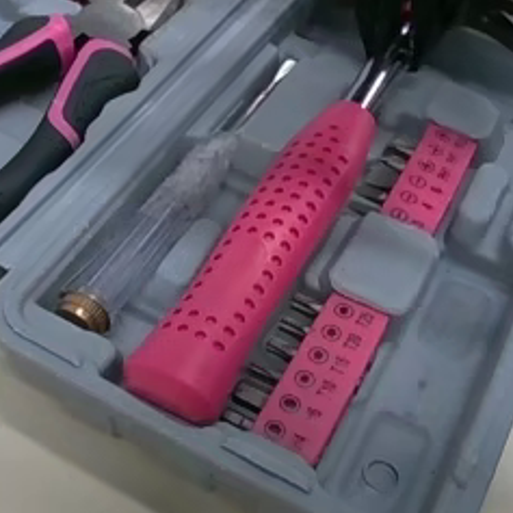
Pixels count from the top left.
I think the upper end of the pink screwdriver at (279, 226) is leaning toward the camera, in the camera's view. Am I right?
No.
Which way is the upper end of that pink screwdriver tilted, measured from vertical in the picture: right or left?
Right.
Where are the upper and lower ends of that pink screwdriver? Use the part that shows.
(404, 34) and (158, 410)
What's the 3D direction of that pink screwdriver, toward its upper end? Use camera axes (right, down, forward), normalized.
x=0.44, y=-0.68, z=0.59
